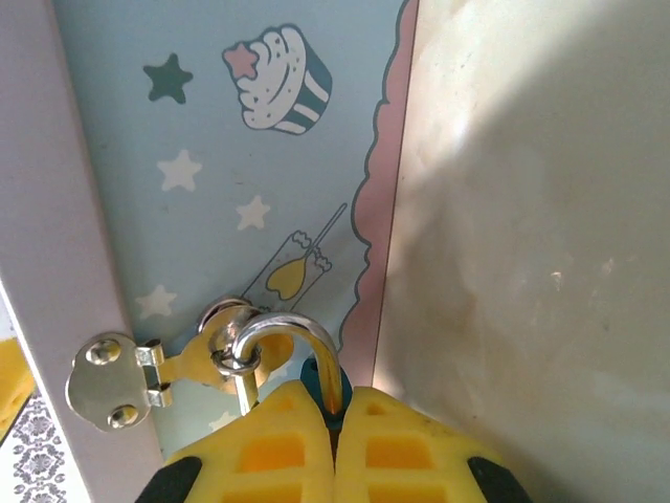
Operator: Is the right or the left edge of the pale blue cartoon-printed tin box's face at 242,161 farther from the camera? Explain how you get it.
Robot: Normal (right, down, forward): x=0.47, y=0.40, z=-0.79
Result: The right edge
